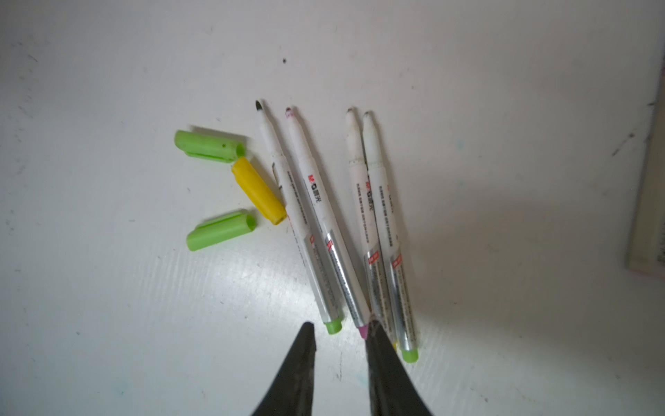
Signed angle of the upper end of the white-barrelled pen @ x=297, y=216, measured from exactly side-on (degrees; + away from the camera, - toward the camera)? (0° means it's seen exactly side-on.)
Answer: 5
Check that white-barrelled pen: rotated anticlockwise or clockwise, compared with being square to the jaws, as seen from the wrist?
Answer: Anticlockwise.
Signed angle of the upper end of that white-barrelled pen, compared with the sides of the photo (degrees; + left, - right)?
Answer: 19
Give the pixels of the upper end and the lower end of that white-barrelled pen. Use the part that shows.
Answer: x=257, y=100 and x=337, y=332
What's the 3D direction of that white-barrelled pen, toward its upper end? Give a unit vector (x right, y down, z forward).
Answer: (-0.35, -0.93, 0.05)
